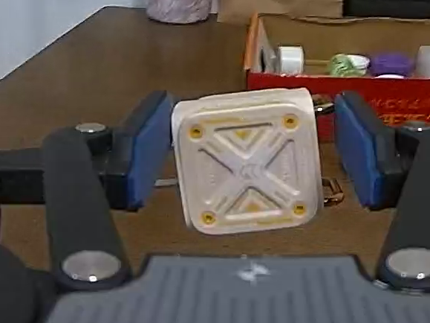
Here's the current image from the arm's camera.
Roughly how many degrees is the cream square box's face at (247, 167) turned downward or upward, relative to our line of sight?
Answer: 11 deg down
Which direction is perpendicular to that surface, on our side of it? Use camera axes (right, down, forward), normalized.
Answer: x=-0.04, y=0.17, z=-0.98
